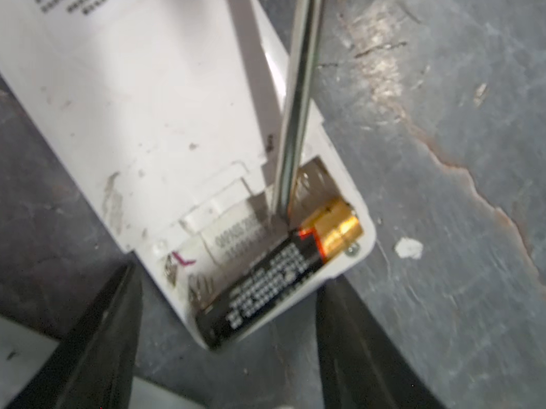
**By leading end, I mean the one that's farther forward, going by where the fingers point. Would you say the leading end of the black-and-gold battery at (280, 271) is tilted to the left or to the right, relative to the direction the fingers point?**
to the right

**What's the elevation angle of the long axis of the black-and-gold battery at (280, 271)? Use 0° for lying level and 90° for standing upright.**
2 degrees

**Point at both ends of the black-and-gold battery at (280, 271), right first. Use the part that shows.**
(352, 210) and (203, 338)

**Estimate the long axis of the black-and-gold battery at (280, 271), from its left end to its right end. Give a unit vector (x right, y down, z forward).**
(0.79, -0.61, -0.07)

